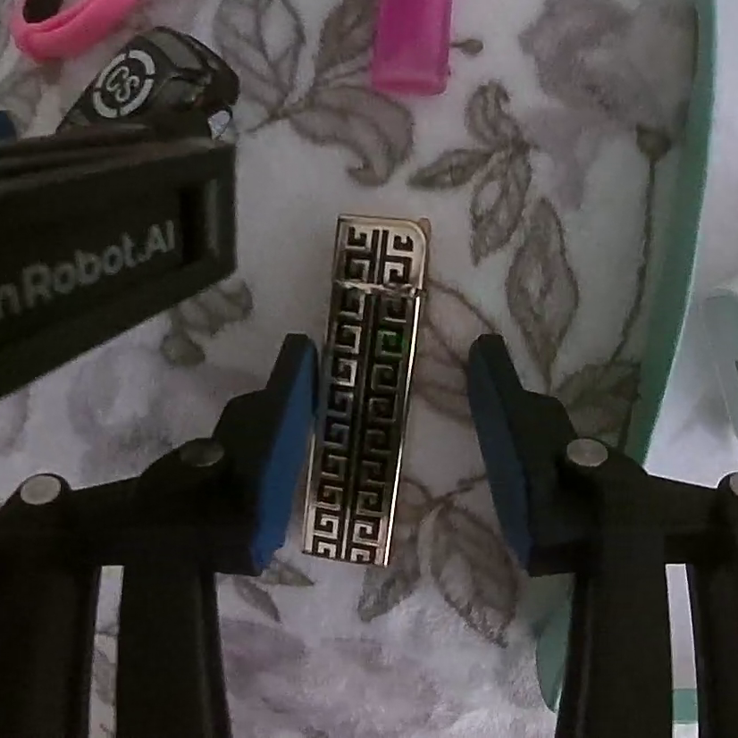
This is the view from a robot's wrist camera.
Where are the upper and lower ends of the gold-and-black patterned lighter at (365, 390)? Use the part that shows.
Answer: (387, 215) and (344, 563)
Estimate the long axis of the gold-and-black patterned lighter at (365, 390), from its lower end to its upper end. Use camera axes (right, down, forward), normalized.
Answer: [0.12, -0.98, -0.13]
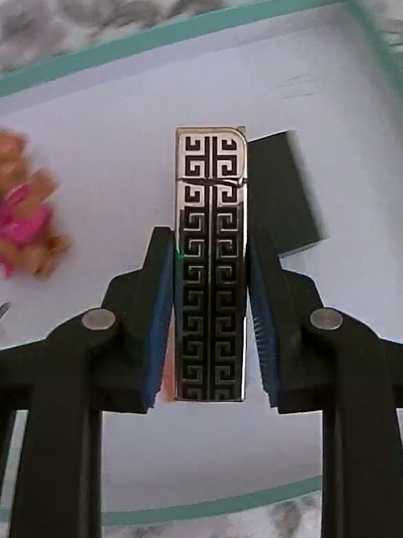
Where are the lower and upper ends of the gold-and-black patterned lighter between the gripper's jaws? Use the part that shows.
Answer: (208, 401) and (211, 127)
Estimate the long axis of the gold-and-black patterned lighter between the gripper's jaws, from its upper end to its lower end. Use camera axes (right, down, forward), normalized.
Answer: [-0.01, 0.99, 0.14]
